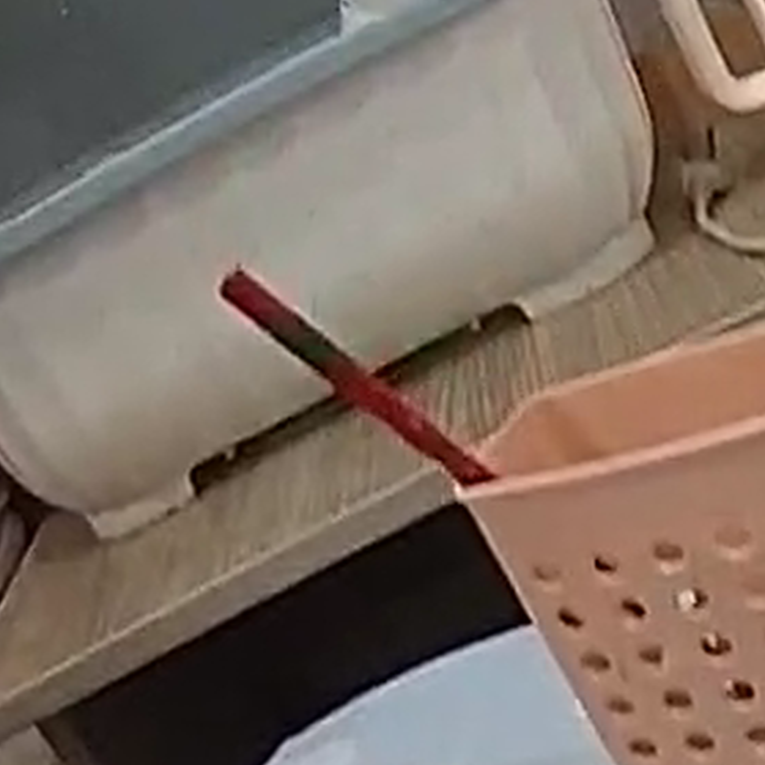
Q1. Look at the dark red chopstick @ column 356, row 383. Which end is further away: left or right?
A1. Right

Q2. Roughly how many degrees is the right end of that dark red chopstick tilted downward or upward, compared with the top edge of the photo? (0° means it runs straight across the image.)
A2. 38 degrees down

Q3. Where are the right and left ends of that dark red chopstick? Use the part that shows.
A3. column 492, row 487 and column 222, row 277

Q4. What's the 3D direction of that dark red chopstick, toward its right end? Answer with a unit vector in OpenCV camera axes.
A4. [0.78, 0.60, 0.19]

